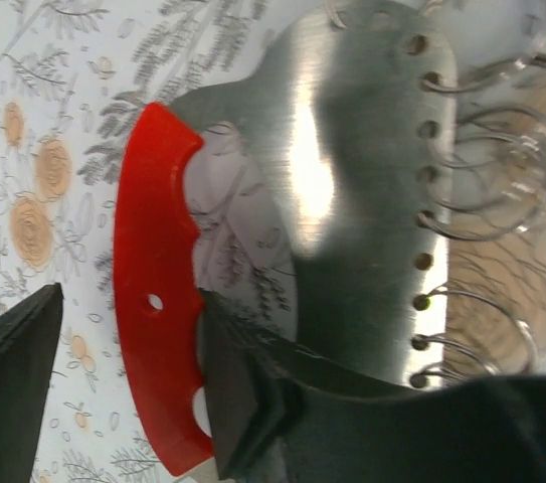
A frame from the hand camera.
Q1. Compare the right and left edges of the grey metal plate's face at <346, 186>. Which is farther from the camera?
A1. left

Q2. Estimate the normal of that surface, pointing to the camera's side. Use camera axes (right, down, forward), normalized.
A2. x=-0.46, y=0.17, z=-0.87

